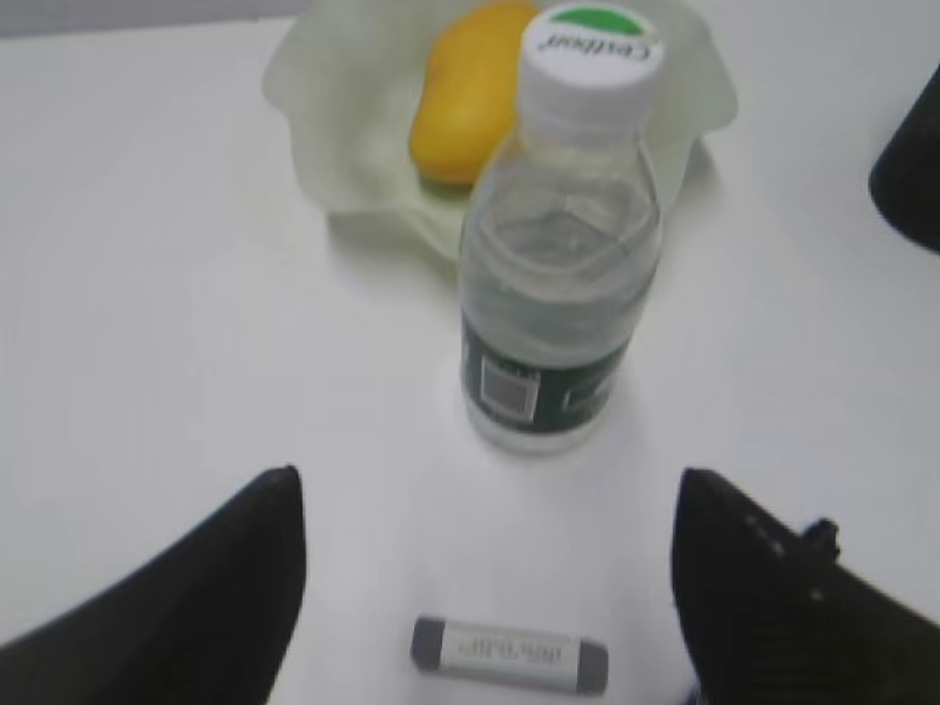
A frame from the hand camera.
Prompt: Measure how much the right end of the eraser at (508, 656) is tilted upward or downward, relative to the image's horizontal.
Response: 8 degrees down

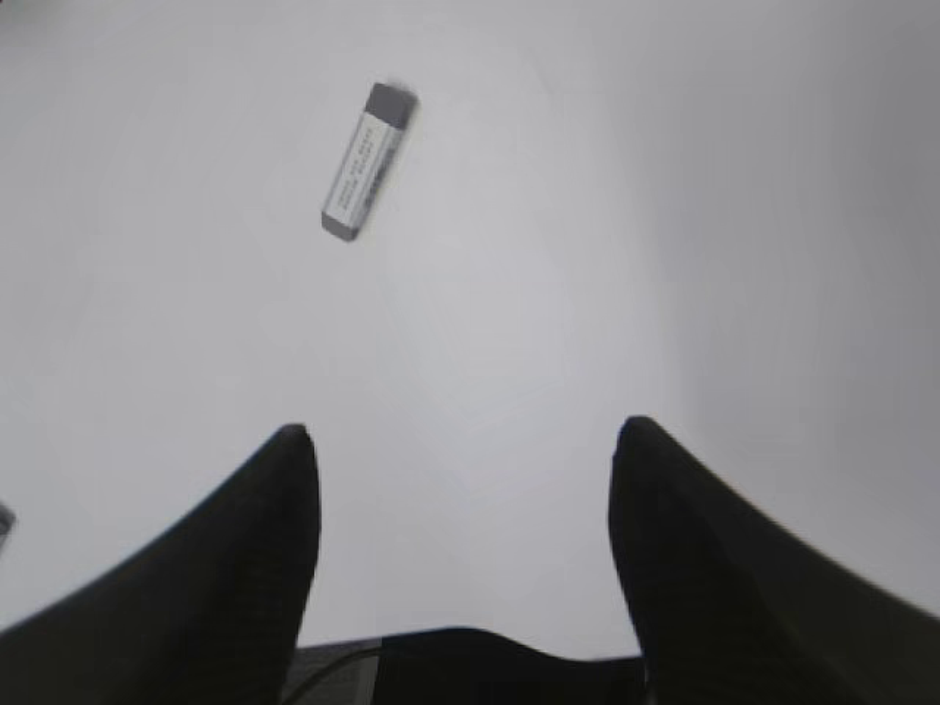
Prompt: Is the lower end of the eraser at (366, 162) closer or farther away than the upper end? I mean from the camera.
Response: Farther away

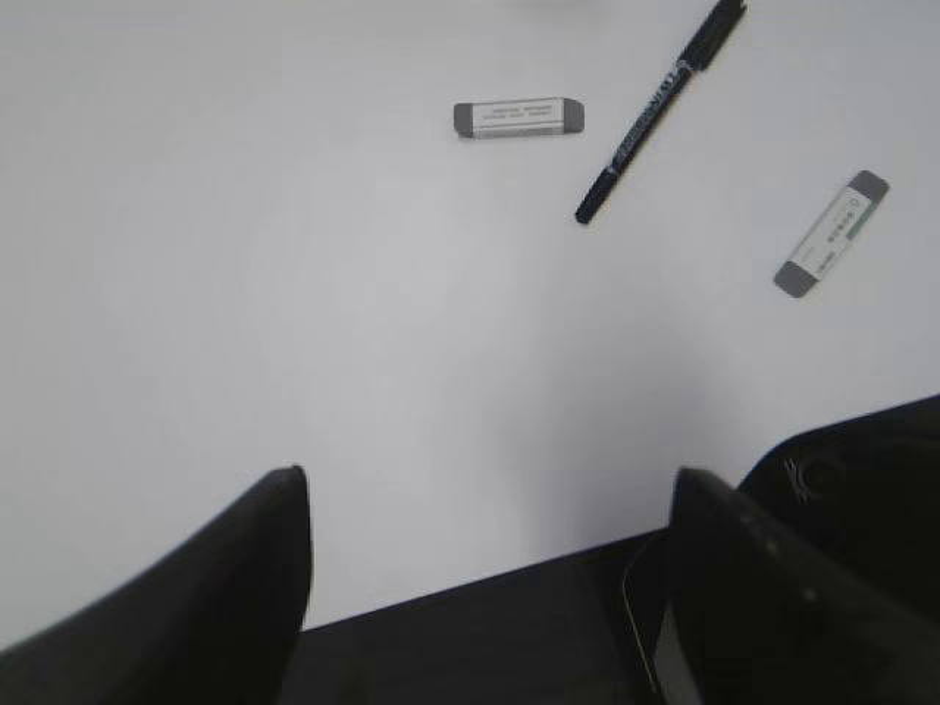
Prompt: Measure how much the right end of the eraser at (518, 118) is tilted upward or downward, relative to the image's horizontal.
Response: 3 degrees up

